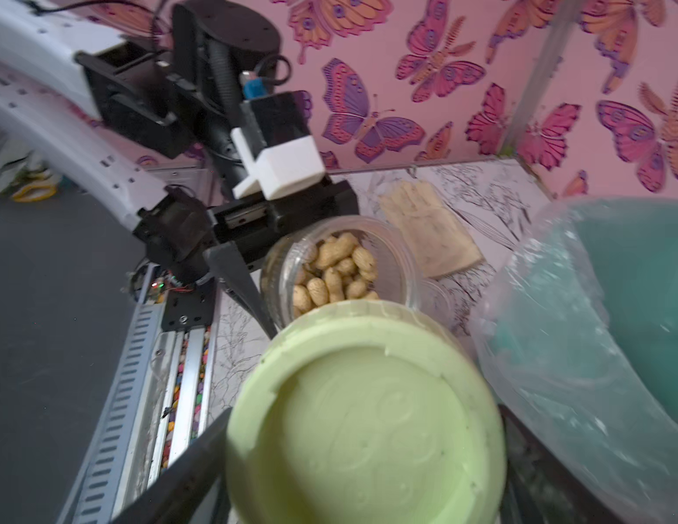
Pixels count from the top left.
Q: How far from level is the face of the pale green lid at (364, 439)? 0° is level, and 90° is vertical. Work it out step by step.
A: Normal (right, down, forward): x=-0.09, y=0.13, z=-0.99
Up: x=-0.02, y=-0.62, z=-0.79
Result: 46 degrees.
